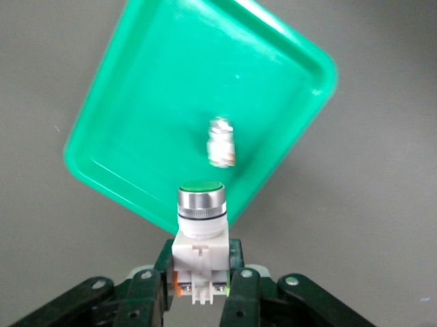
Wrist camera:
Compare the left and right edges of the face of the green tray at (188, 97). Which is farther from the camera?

left

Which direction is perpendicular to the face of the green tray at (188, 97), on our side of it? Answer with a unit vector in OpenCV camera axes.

(-0.08, 0.34, -0.94)

